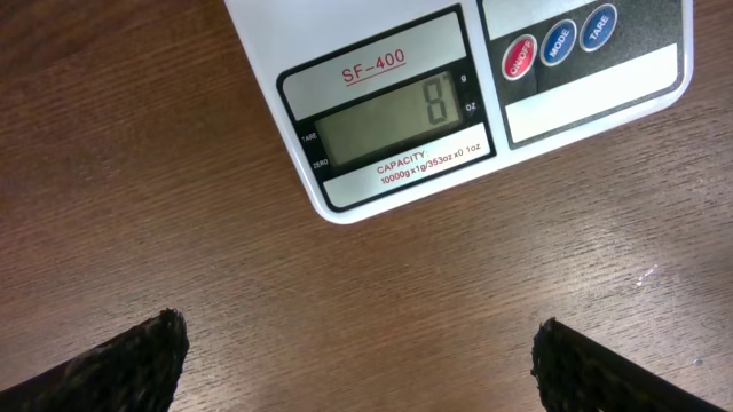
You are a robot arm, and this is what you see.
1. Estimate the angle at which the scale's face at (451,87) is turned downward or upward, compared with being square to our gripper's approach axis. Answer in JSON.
{"direction": "up", "degrees": 6}
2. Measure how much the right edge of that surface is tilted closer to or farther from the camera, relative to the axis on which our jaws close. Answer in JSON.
{"direction": "farther", "degrees": 4}
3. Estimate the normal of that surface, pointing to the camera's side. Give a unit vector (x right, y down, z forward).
[0.06, 0.34, -0.94]
